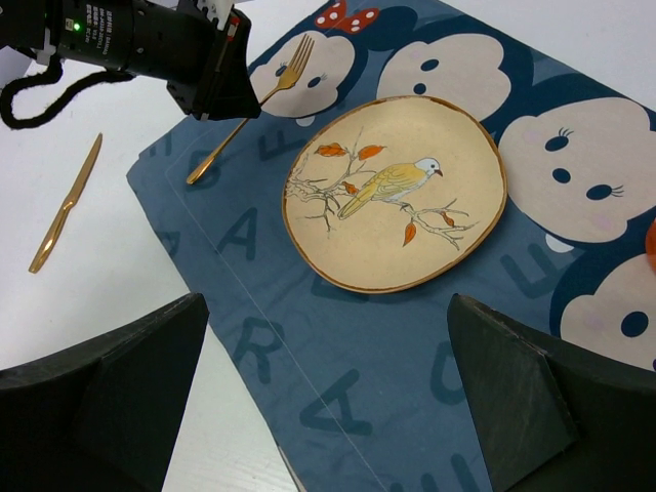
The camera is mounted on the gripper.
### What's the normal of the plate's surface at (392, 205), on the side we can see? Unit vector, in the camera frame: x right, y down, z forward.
[-0.33, -0.39, -0.86]

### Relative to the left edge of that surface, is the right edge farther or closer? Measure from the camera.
Closer

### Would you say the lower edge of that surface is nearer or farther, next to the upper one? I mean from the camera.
Nearer

